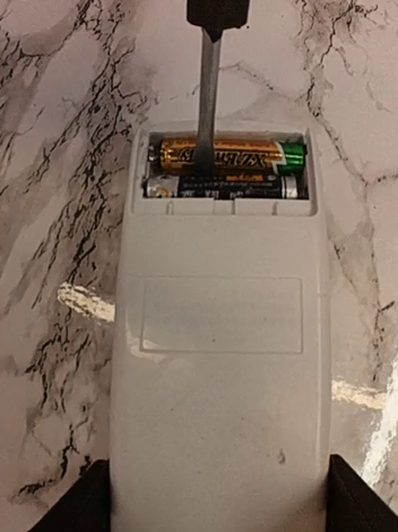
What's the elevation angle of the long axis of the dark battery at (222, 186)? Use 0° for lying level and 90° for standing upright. 1°.
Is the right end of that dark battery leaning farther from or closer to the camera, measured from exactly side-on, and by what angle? Closer by 2°.
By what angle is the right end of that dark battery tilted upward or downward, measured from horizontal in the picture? 0°.
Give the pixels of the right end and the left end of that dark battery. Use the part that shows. (300, 188) and (145, 187)
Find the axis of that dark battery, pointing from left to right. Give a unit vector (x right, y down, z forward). [1.00, 0.01, -0.09]
